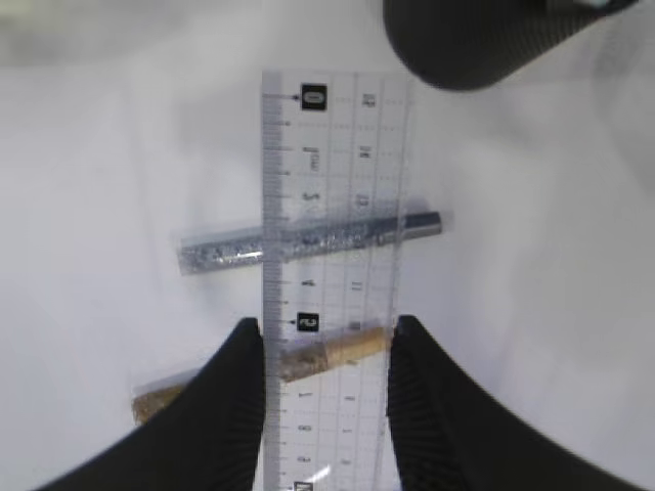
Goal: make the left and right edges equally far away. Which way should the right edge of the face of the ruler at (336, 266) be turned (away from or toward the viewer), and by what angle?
turn it 4 degrees toward the viewer
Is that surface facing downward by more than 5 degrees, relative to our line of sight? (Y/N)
Y
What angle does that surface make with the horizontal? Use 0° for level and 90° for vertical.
17 degrees
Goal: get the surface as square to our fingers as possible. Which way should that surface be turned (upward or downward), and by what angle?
turn it 4 degrees down
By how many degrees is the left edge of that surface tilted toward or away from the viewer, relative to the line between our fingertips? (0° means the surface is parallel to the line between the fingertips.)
1 degree toward
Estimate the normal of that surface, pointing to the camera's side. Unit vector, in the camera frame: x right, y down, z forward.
x=0.05, y=0.38, z=-0.92
